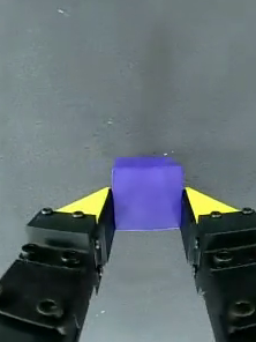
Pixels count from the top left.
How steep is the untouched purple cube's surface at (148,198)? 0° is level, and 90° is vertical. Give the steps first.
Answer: Normal (right, down, forward): [-0.08, 0.21, -0.97]
Up: [-0.08, 0.19, -0.98]
Result: 1 degree
